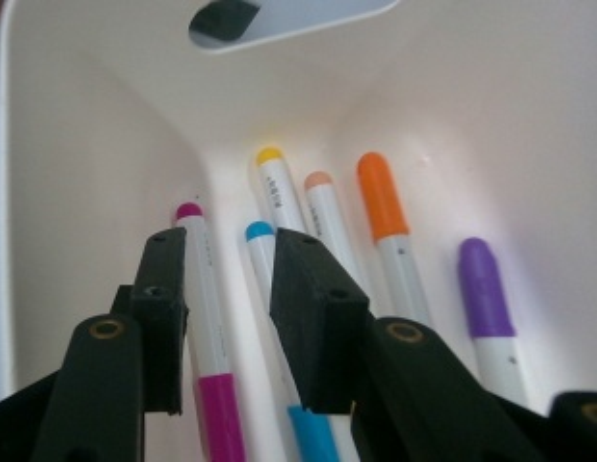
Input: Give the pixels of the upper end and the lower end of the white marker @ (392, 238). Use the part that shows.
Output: (367, 153) and (418, 328)
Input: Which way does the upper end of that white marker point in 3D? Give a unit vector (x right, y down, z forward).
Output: (-0.21, -0.95, 0.25)
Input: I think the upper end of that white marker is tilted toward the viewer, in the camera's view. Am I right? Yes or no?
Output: No
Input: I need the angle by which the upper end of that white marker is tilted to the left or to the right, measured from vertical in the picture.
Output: Left by 16 deg
